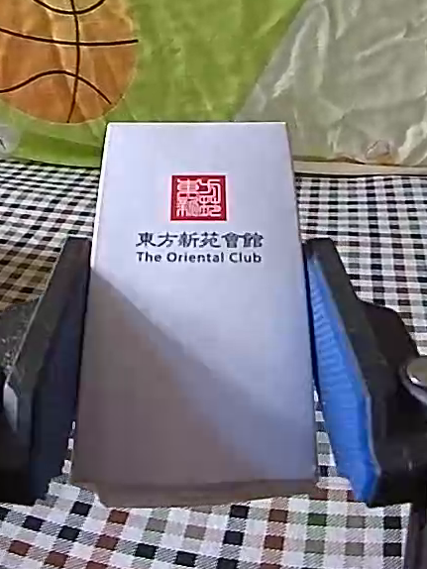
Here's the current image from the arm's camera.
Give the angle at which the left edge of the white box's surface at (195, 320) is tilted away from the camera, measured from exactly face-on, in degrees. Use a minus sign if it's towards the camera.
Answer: 2
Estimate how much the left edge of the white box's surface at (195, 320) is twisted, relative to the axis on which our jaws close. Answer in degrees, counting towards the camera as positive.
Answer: -2
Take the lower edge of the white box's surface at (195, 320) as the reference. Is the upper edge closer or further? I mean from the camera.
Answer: Further
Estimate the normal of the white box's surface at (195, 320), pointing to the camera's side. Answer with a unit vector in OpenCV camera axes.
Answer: (0.00, -0.38, -0.92)
